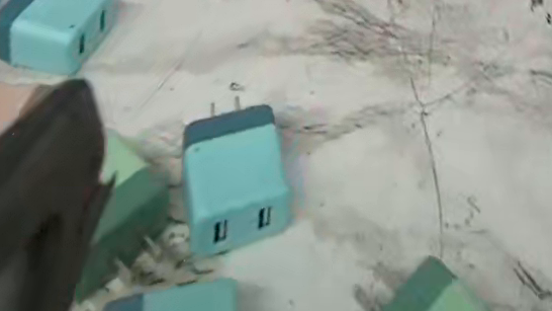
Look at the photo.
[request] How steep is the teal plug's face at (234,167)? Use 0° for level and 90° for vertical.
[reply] 4°.
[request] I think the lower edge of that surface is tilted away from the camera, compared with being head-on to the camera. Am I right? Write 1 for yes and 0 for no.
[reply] 0
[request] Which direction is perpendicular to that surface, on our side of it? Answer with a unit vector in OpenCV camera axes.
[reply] x=0.01, y=-0.60, z=-0.80
